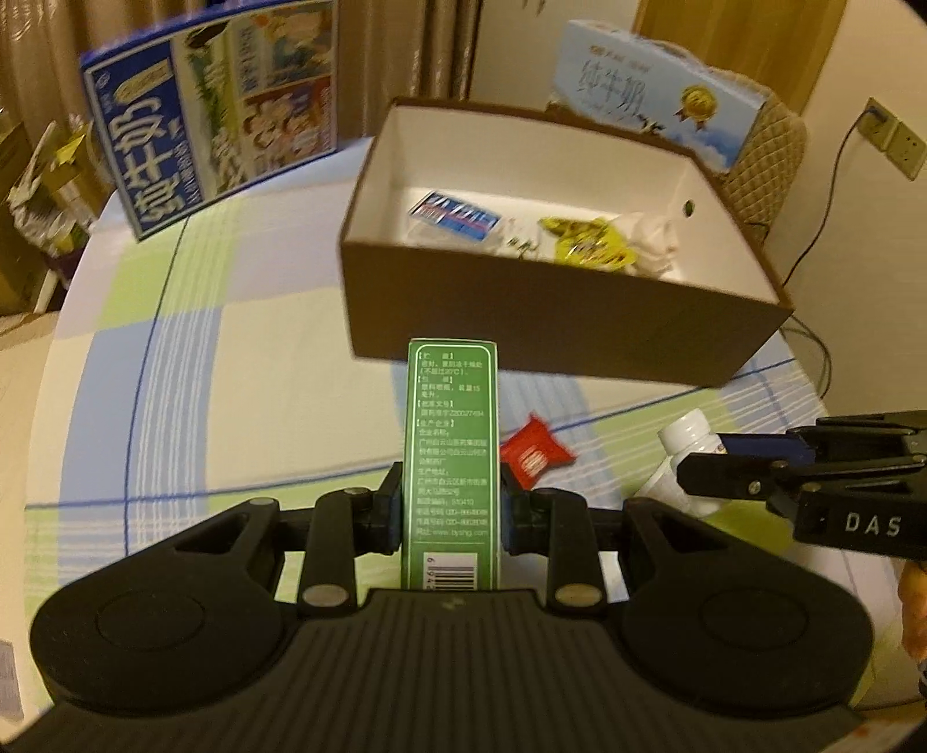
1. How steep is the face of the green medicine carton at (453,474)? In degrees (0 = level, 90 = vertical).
12°
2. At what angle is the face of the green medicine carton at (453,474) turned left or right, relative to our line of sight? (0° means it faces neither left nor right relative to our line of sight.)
3° right
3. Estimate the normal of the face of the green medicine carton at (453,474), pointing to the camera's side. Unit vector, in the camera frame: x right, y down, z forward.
[0.07, -0.36, -0.93]
